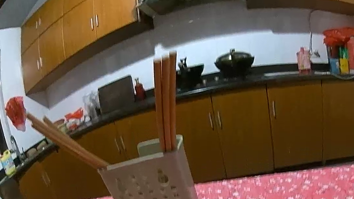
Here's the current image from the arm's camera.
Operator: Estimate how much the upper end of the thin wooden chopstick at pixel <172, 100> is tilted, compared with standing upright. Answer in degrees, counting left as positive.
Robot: -11
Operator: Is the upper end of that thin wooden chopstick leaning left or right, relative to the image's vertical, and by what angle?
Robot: 0°.
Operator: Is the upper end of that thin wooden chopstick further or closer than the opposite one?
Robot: Closer.
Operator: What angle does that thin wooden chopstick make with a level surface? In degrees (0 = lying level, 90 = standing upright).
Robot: 63°.
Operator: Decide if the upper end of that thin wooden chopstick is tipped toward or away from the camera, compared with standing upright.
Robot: Toward.
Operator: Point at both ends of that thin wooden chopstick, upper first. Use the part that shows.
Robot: <174, 51> and <174, 150>
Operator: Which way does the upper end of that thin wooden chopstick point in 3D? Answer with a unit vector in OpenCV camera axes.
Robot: (-0.01, -0.88, -0.48)
